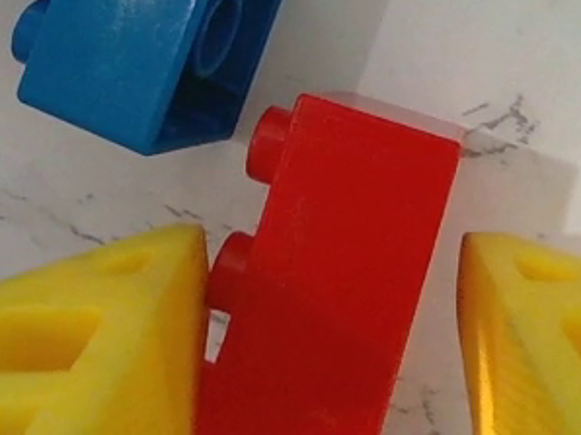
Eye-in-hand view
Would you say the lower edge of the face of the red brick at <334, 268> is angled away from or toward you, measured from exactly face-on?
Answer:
Away.
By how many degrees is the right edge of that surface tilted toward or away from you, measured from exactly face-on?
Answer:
Toward by 7 degrees.
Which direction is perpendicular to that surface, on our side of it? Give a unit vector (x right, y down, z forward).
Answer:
(-0.18, 0.15, -0.97)
